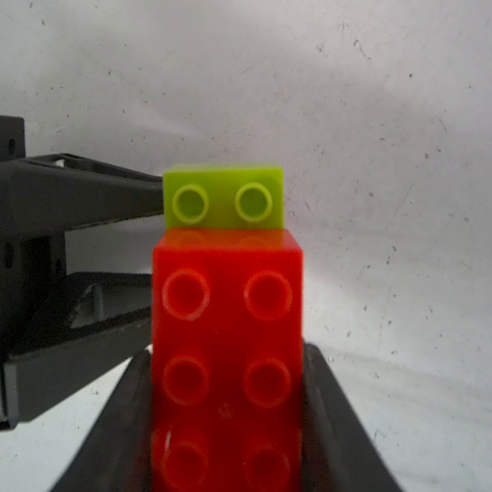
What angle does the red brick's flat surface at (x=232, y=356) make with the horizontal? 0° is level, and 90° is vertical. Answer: 3°.
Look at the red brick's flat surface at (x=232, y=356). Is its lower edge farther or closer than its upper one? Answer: Farther.
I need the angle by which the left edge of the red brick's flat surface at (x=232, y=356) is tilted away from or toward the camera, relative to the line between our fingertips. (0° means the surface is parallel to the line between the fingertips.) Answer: Away by 1°.
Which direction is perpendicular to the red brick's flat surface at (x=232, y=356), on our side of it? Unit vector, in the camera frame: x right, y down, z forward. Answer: x=0.03, y=0.22, z=-0.97
